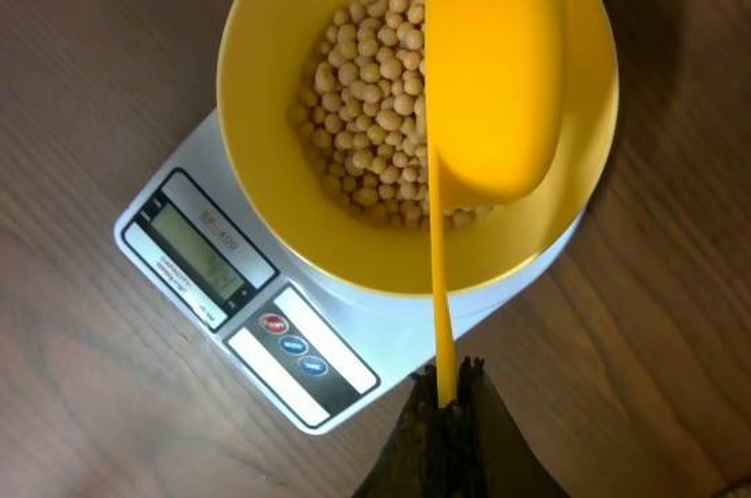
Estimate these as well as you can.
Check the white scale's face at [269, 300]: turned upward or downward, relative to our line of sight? downward
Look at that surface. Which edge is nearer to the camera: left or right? the right edge
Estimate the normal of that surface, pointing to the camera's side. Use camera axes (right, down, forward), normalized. x=-0.27, y=0.31, z=-0.91
